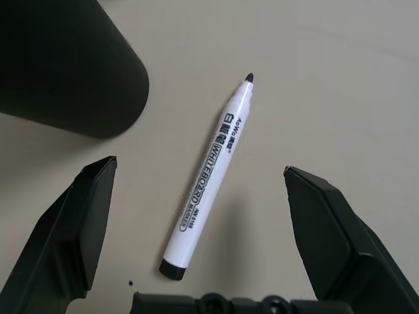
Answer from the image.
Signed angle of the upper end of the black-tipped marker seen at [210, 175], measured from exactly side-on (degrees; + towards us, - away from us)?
0
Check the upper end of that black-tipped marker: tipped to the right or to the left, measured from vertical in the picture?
To the right.
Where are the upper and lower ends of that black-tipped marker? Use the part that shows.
[251, 73] and [168, 278]
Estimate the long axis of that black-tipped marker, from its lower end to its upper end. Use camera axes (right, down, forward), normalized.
x=0.37, y=-0.93, z=0.05
